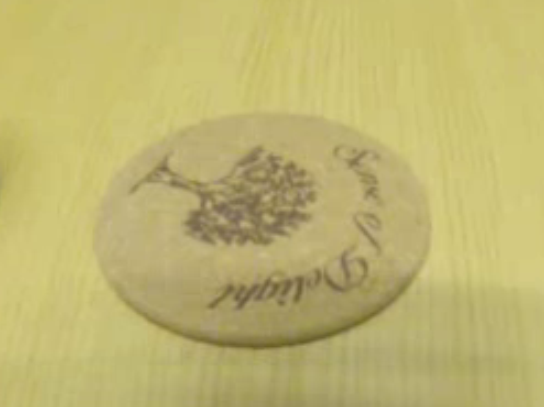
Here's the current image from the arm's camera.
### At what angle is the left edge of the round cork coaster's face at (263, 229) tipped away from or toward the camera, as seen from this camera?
2 degrees away.

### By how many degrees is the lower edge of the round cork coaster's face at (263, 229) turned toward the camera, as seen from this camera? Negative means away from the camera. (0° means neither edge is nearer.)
39

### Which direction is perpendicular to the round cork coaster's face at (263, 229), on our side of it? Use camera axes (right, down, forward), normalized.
x=-0.02, y=-0.67, z=-0.74

